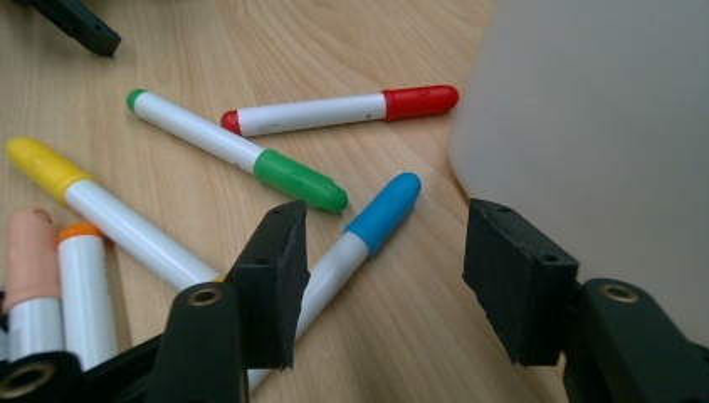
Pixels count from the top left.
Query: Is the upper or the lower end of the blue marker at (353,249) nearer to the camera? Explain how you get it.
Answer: Ends: lower (287,327); upper (415,175)
Axis, upper to lower (right, down, forward): (-0.61, 0.67, -0.42)
Result: Lower
